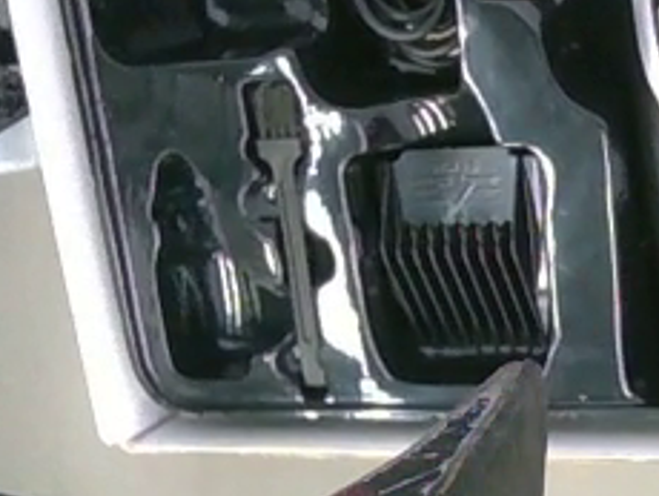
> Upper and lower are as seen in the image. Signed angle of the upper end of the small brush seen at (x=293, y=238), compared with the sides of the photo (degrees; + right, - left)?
-8
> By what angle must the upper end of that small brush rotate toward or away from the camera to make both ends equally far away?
turn it 10° away from the camera
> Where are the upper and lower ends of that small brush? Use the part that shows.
(x=271, y=81) and (x=316, y=394)
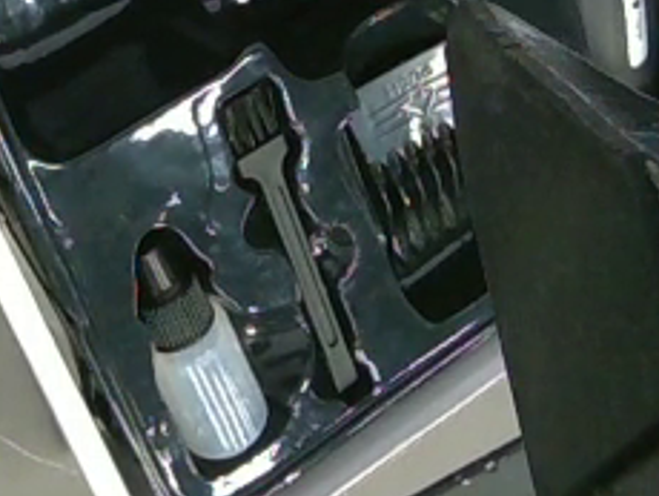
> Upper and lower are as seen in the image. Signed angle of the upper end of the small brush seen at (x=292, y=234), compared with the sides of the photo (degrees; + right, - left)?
-20
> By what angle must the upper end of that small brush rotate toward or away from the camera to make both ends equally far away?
turn it 34° away from the camera
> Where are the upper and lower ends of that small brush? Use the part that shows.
(x=239, y=91) and (x=350, y=389)
